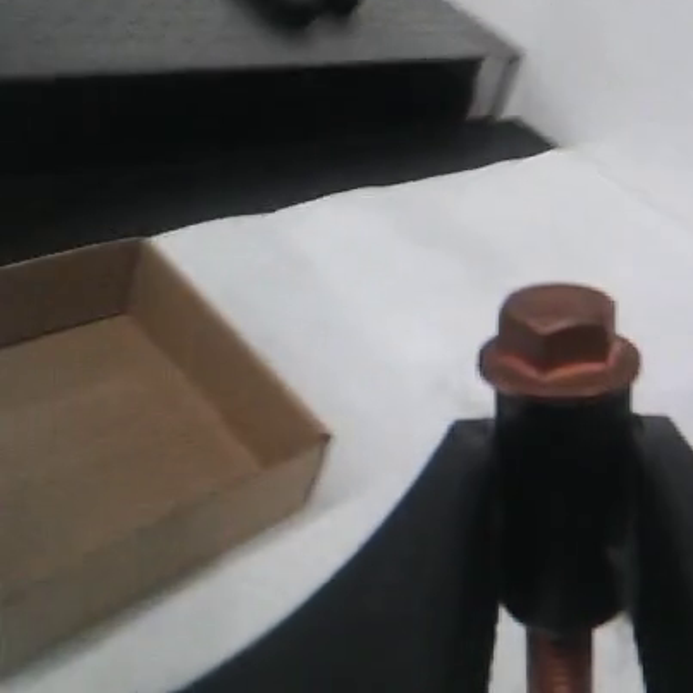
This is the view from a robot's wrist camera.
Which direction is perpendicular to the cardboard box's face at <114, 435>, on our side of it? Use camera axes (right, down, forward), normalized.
(0.22, -0.68, -0.70)
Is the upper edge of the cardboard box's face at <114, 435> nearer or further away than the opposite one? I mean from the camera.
further away
